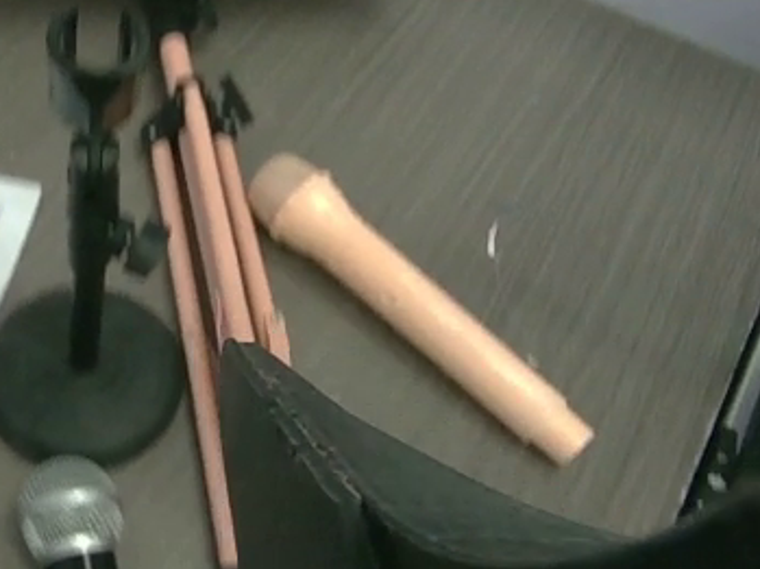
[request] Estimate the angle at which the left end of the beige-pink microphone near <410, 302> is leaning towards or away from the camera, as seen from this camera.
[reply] 7 degrees away
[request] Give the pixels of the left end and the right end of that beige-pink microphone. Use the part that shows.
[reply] <259, 169> and <579, 453>
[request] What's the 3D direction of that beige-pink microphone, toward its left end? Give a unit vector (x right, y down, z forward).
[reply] (-0.73, -0.67, 0.14)
